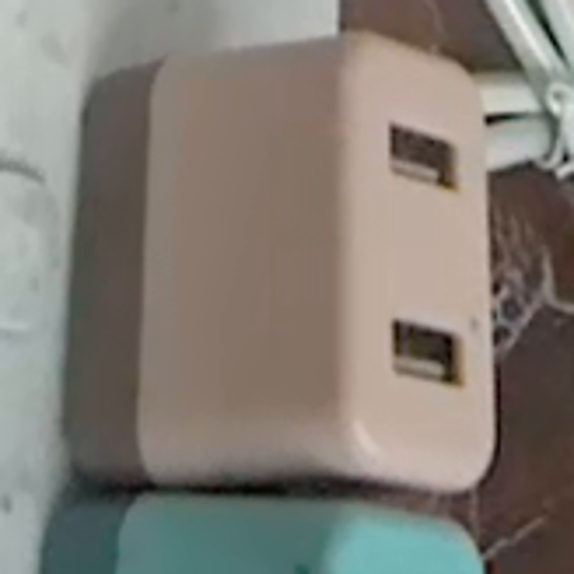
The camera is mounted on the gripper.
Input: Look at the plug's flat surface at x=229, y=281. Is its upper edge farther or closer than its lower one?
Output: farther
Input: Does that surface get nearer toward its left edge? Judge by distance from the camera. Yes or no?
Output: no
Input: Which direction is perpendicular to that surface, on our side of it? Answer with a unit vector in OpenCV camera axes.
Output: x=-0.66, y=-0.17, z=-0.73
